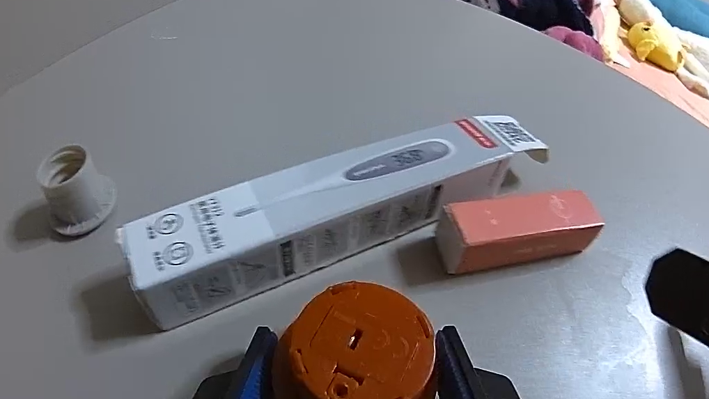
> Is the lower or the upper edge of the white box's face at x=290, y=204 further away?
The upper edge
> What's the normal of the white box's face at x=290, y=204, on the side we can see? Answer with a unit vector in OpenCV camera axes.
(0.10, -0.66, -0.75)
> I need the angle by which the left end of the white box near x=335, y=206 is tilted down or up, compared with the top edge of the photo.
Down by 21°
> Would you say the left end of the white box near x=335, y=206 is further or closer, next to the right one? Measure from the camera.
Closer
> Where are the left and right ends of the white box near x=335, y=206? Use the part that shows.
x=132, y=287 and x=541, y=132
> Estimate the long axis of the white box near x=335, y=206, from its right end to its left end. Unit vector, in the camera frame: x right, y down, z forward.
(-0.87, 0.33, -0.37)
